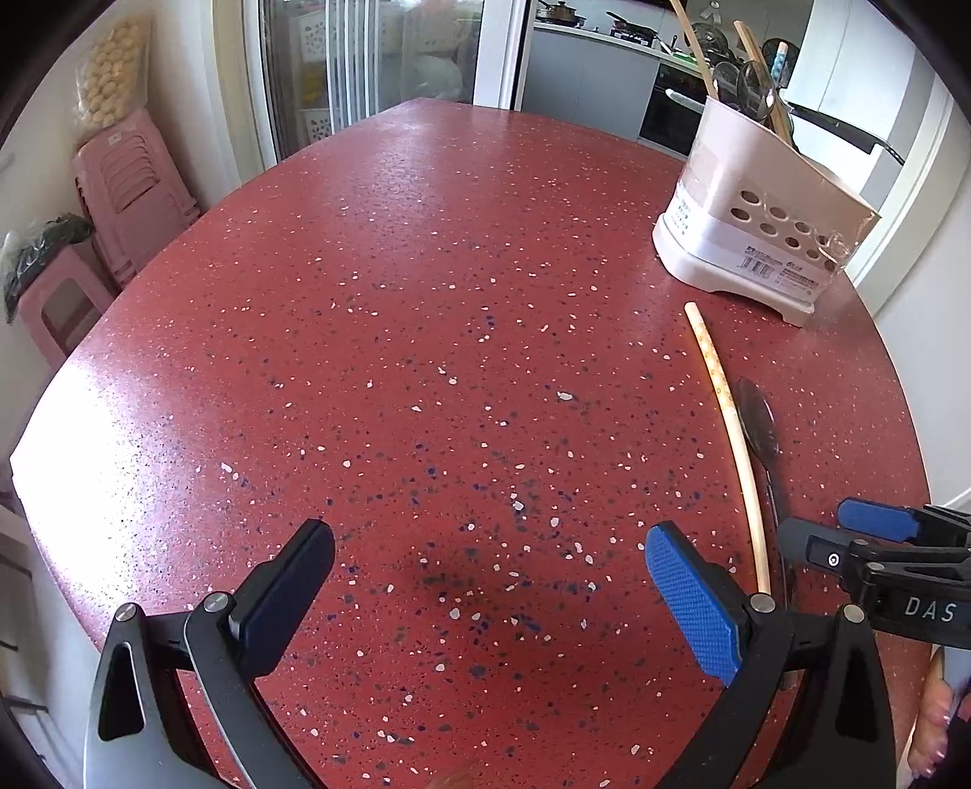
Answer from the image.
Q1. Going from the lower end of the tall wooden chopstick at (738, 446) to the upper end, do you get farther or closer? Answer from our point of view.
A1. Farther

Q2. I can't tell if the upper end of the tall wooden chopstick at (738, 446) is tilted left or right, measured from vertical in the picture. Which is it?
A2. Left

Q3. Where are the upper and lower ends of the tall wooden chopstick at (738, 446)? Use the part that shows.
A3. (688, 302) and (764, 595)

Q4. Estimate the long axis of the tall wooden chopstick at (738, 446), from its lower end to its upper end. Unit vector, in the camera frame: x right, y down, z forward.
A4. x=0.02, y=-0.84, z=0.54

